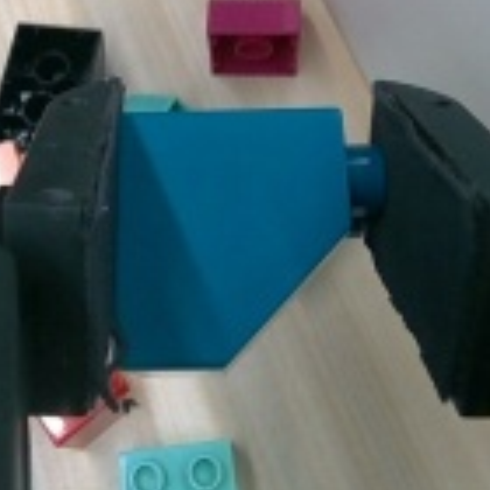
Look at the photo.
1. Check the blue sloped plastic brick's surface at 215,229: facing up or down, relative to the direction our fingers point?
up
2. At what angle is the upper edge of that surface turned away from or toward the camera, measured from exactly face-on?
0°
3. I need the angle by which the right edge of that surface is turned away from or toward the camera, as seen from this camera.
1° away from the camera
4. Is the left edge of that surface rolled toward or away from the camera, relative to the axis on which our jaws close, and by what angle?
2° away from the camera
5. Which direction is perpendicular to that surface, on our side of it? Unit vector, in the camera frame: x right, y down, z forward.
x=0.06, y=0.03, z=-1.00
